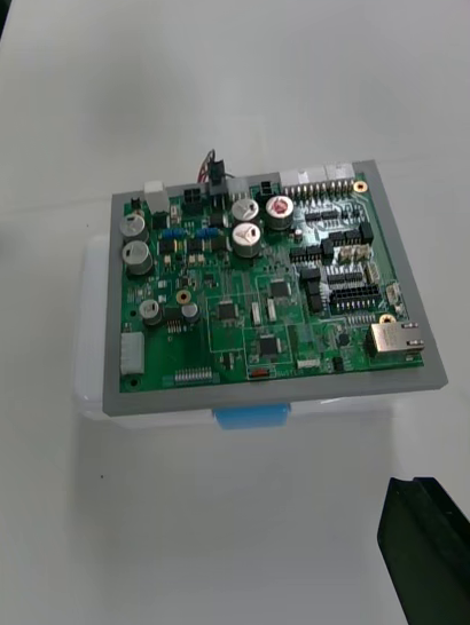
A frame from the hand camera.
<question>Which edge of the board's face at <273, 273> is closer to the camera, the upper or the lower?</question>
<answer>the lower edge</answer>
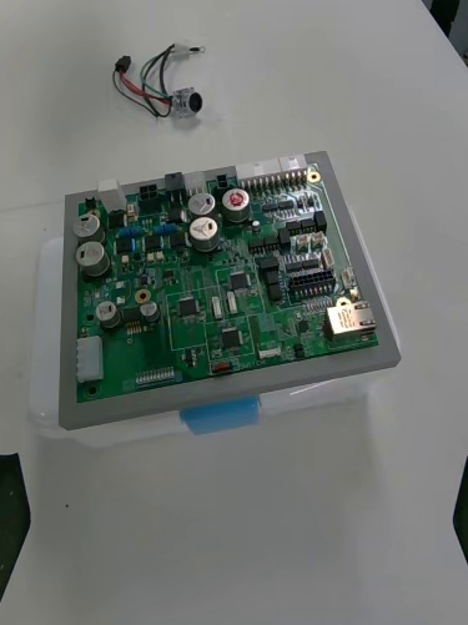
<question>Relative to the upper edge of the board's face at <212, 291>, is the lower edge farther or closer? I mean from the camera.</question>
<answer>closer</answer>
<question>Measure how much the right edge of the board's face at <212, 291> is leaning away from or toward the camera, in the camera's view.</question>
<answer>toward the camera by 8°</answer>
